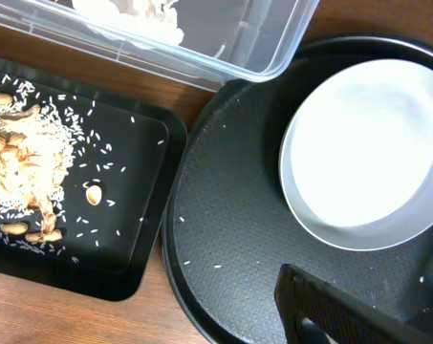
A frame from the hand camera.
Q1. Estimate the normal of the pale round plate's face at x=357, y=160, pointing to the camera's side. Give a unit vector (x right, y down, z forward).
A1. [0.29, 0.17, -0.94]

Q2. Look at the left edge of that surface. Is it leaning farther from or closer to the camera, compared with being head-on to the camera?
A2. Closer to the camera

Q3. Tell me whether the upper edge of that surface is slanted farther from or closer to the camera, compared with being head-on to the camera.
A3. Closer to the camera

